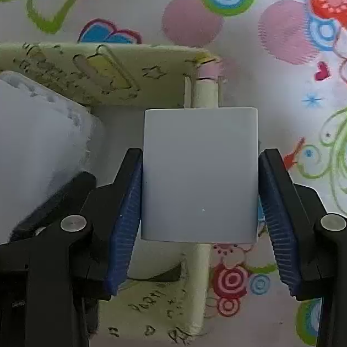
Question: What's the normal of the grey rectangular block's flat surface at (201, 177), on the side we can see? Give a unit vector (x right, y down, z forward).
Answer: [-0.21, -0.05, -0.98]

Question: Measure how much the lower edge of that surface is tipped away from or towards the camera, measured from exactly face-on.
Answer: 2° towards.

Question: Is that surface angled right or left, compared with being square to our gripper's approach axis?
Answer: Left.

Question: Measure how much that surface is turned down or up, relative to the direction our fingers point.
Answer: 35° up.

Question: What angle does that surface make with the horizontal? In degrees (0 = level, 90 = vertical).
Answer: 5°.

